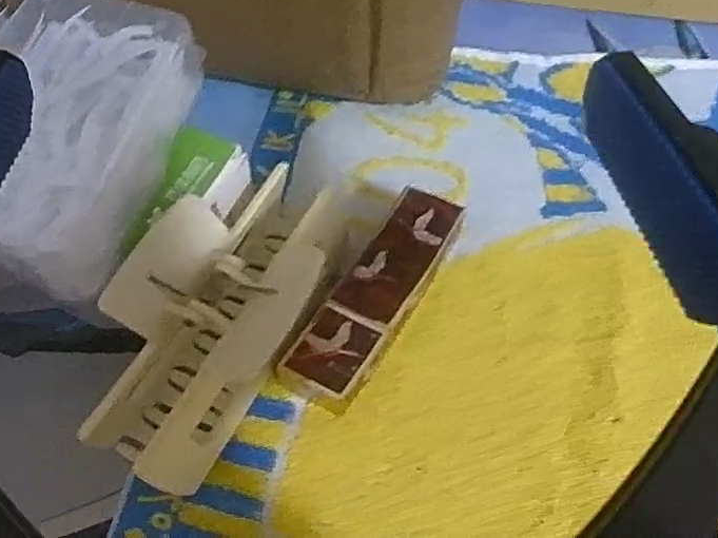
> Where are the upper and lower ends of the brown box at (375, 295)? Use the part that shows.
(437, 194) and (308, 392)
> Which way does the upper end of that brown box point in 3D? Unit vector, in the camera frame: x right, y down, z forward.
(0.48, -0.77, 0.42)
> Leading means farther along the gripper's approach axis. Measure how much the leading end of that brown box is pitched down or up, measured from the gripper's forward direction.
up by 13 degrees
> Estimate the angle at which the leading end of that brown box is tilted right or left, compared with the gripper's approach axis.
right by 33 degrees
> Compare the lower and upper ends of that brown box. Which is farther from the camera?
the upper end
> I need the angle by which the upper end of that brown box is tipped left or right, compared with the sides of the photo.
right by 33 degrees
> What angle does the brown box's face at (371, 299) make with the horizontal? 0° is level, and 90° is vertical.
1 degree
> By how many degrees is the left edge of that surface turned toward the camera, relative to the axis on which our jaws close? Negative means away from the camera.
-1
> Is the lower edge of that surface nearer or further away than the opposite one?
nearer
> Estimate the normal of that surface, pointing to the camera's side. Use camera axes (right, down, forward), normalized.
(0.04, -0.46, -0.89)
